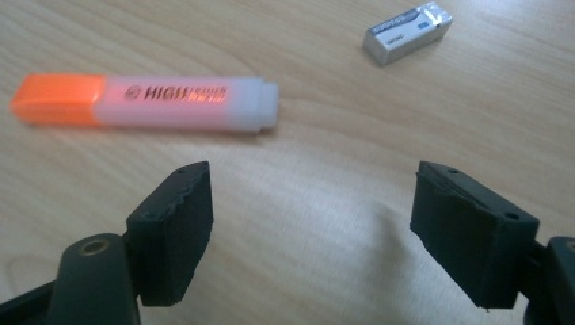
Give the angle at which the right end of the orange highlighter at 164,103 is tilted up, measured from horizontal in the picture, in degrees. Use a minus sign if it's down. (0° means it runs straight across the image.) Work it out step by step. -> Ends: right 277,107; left 10,98
Result: -2
